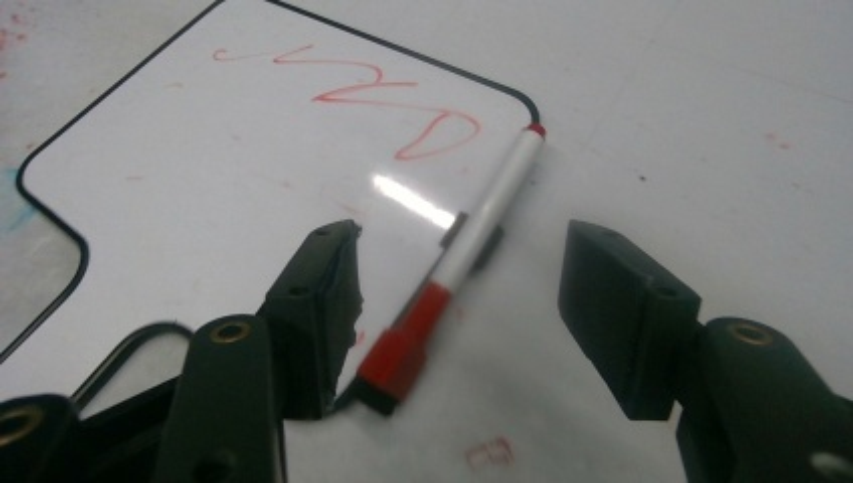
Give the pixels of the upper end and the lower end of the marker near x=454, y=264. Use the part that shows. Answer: x=542, y=126 and x=366, y=403
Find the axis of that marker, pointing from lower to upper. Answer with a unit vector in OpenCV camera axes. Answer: [0.52, -0.77, 0.38]
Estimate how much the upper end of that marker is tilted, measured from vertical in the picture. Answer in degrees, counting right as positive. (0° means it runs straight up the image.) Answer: 32
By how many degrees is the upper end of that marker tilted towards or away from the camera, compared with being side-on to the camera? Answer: 25 degrees away from the camera.
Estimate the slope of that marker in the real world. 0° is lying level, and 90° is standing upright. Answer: 2 degrees.
